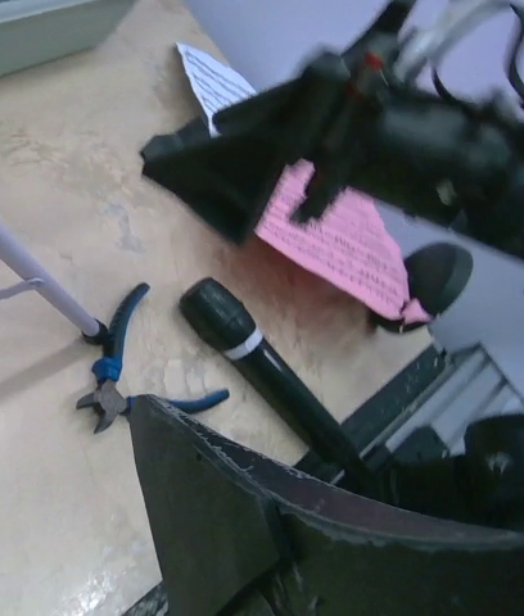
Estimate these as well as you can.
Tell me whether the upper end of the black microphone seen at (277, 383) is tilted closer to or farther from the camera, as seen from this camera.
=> closer
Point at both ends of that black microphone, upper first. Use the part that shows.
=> (191, 287) and (378, 497)
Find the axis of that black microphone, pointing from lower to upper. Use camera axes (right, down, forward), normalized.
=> x=-0.59, y=-0.74, z=-0.32
